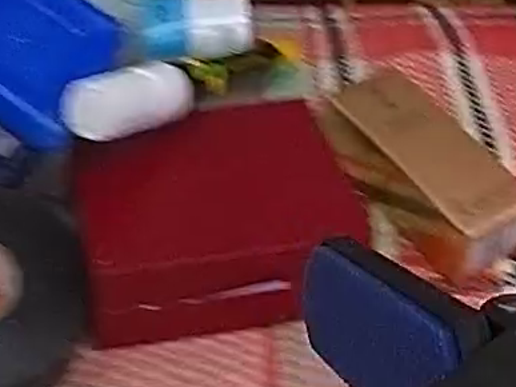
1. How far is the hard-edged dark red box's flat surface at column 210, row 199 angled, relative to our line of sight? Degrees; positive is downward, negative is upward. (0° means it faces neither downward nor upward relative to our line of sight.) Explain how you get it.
Normal (right, down, forward): x=0.09, y=-0.73, z=-0.68
Result: -46
